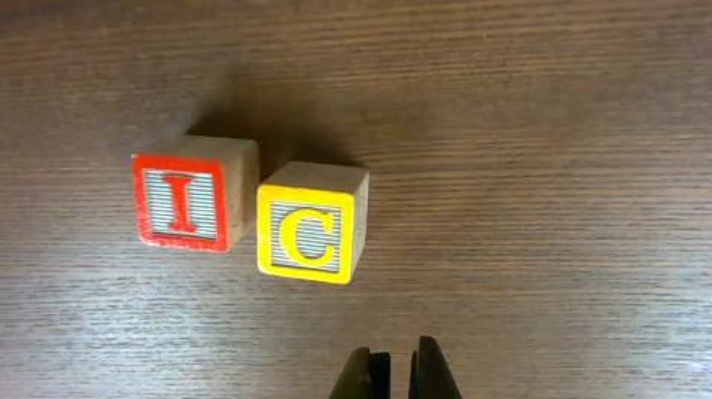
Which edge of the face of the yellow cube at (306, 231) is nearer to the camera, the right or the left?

right

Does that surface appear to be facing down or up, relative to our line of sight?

down

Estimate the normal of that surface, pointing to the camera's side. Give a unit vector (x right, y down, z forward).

(-0.19, 0.34, -0.92)

